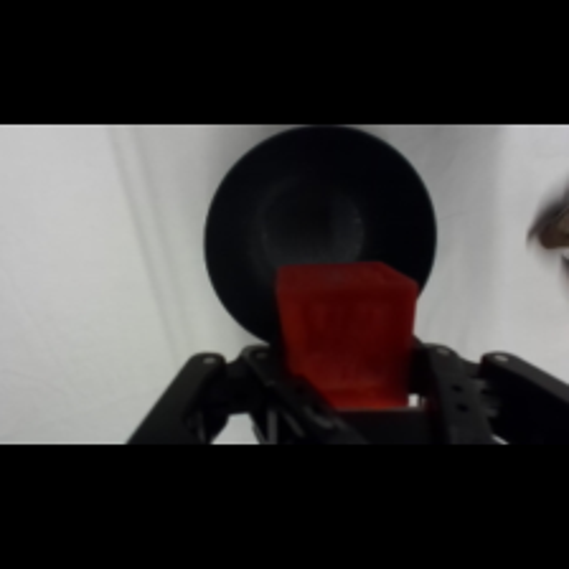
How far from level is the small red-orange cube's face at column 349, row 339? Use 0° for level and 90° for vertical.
6 deg
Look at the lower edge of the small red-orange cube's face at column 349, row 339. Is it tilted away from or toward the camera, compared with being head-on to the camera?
away from the camera
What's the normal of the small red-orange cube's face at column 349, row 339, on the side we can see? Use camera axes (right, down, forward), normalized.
x=0.01, y=0.19, z=-0.98
